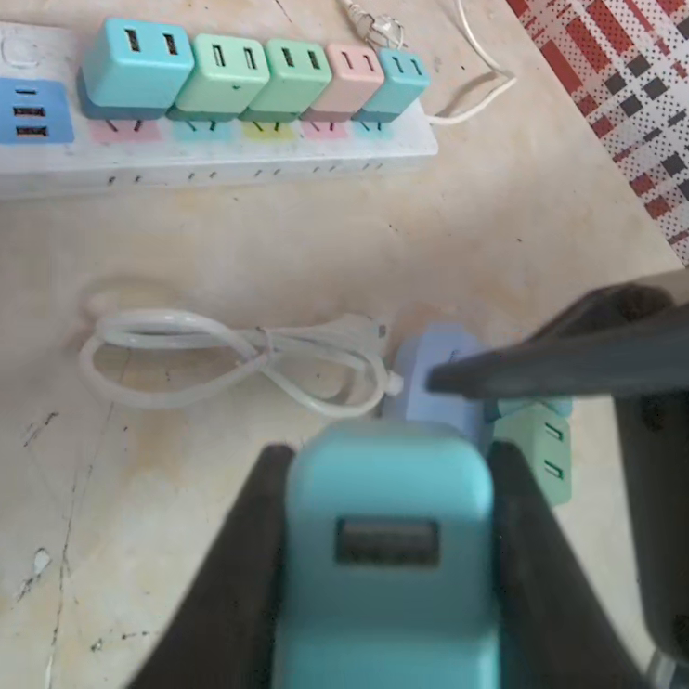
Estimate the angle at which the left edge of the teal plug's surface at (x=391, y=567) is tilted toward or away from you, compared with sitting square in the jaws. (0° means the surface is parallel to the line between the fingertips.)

0 degrees

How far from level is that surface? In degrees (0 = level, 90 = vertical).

43 degrees

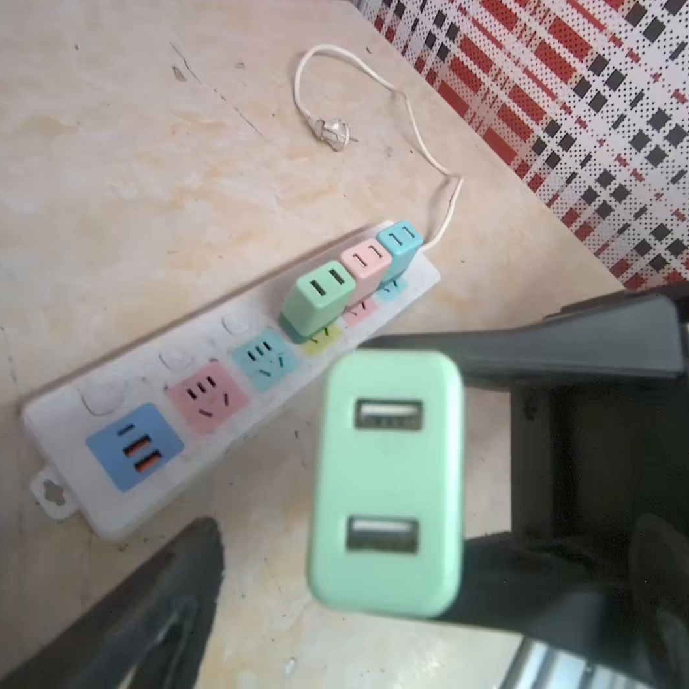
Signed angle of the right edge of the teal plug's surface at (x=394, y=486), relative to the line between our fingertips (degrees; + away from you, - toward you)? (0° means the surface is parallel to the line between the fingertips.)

-9

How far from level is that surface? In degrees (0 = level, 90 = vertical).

40 degrees

